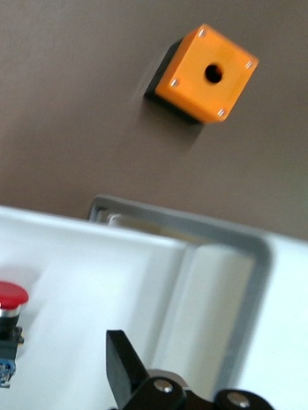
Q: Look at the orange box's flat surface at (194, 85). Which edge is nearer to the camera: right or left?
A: left
